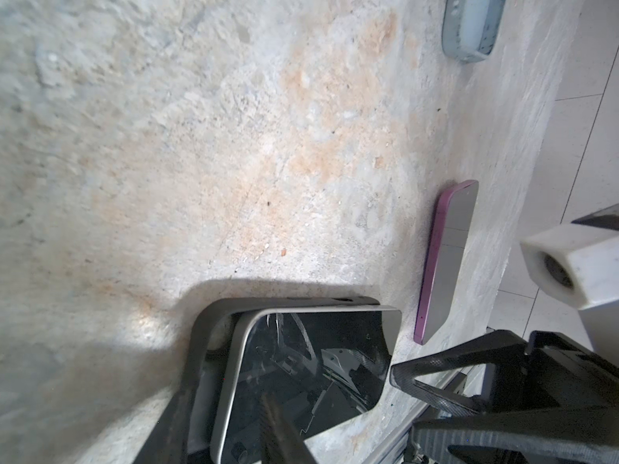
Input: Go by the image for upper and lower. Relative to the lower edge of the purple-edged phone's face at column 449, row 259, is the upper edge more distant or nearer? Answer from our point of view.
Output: Nearer
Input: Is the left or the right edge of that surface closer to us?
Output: The left edge
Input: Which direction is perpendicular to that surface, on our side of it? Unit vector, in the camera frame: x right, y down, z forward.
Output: [0.77, 0.20, -0.61]
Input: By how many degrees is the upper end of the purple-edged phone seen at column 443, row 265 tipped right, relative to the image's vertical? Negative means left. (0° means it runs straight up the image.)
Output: 12
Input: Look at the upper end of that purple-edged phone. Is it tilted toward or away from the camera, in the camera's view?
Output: Toward the camera
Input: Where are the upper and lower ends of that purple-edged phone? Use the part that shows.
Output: column 461, row 179 and column 426, row 346
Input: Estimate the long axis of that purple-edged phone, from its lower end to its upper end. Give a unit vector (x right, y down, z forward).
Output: [0.02, -0.96, -0.29]
